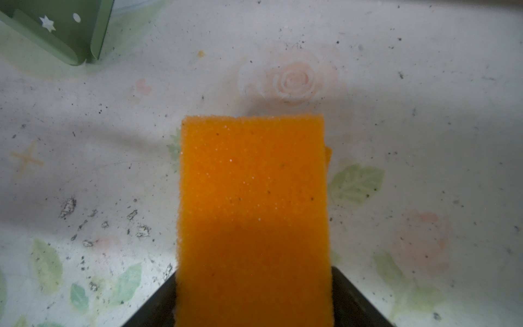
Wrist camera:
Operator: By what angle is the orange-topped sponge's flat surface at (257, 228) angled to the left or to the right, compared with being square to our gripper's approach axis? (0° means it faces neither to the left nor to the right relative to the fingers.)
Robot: 5 degrees left.
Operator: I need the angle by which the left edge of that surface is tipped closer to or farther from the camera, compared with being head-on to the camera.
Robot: 3 degrees farther.
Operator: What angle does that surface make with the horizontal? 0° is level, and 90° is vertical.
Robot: 0 degrees.
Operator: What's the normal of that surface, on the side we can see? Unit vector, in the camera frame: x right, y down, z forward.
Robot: x=-0.04, y=-0.16, z=-0.99
